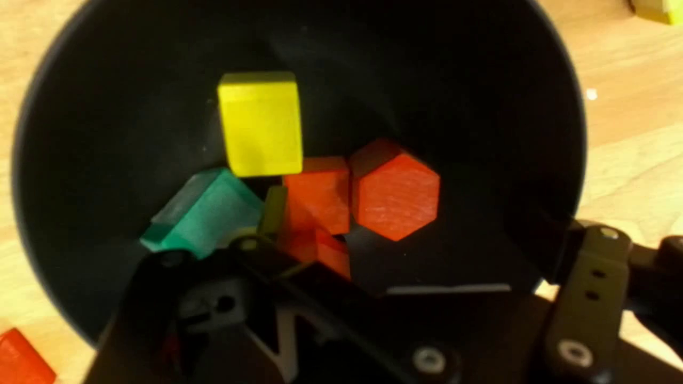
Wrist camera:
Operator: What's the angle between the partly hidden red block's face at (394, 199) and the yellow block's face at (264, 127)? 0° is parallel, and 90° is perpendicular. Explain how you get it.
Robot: Normal (right, down, forward): [0.07, 0.37, -0.92]
Other normal: [0.15, 0.52, -0.84]
Result: 11 degrees
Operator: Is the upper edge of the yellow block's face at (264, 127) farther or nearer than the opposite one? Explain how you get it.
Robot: Normal (right, down, forward): [0.15, 0.52, -0.84]
Result: nearer
